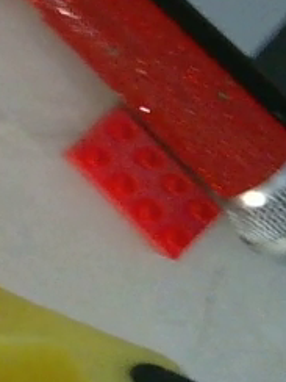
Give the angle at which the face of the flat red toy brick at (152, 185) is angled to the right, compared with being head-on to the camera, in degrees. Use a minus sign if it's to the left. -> 16
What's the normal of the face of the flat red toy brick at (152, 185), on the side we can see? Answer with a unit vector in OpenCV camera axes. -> x=0.27, y=0.12, z=-0.96
